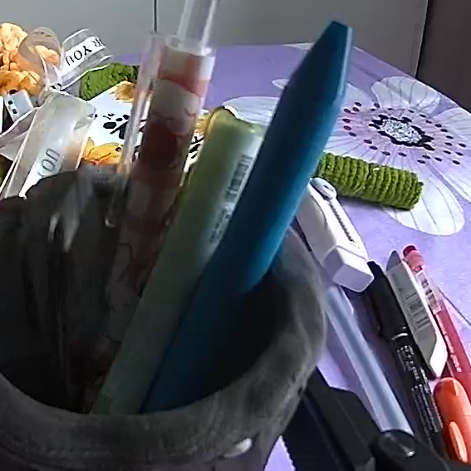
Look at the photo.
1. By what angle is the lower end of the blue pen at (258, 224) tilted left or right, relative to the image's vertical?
26 degrees left.
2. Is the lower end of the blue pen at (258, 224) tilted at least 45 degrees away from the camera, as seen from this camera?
No.
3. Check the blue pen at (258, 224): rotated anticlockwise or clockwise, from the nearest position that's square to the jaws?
Clockwise.
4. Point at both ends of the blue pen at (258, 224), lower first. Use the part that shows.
(154, 416) and (347, 25)
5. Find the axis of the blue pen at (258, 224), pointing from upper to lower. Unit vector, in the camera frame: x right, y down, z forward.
[-0.40, 0.82, 0.40]
